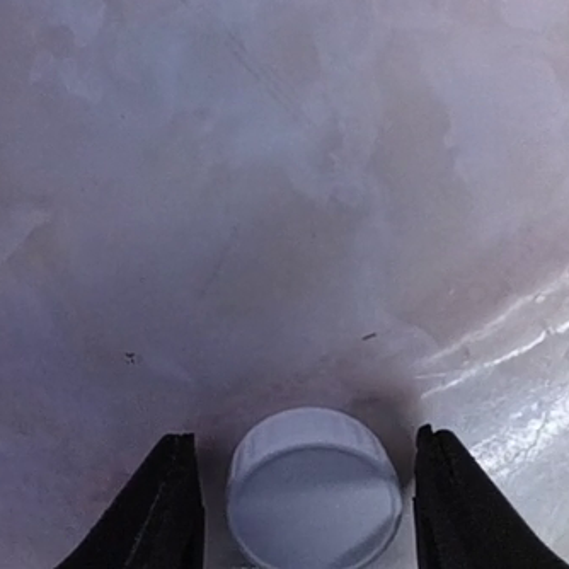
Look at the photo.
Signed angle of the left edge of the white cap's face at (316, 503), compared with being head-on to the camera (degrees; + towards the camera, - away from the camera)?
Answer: 5
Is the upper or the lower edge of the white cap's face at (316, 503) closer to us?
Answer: upper
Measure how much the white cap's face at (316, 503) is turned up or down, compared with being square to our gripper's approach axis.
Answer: up by 28 deg
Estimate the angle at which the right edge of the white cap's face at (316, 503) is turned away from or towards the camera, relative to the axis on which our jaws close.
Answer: away by 4 deg
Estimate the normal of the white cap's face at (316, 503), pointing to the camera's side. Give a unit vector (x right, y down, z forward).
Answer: [0.03, 0.17, -0.99]
